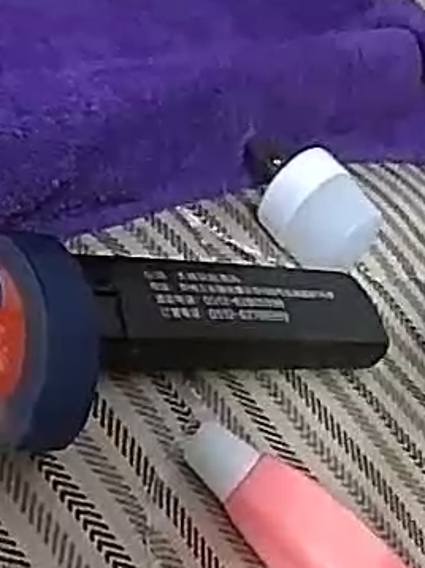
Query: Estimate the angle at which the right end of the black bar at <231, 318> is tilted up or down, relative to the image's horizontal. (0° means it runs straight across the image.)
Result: 4 degrees down
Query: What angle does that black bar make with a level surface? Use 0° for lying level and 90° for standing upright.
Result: 1 degree
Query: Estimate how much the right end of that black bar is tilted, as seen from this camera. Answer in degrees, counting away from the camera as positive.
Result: 37
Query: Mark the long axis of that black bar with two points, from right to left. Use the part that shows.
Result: <391, 332> and <70, 308>
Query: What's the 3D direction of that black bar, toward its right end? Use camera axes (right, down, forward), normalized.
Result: [0.82, 0.06, 0.56]
